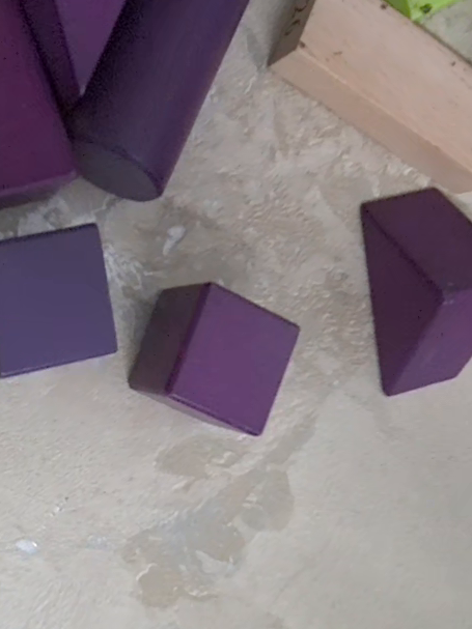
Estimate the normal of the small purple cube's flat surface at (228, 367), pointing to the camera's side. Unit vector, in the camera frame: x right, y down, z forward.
x=0.47, y=0.01, z=-0.88
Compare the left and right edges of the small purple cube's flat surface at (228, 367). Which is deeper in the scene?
Right
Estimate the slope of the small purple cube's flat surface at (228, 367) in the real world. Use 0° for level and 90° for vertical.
2 degrees
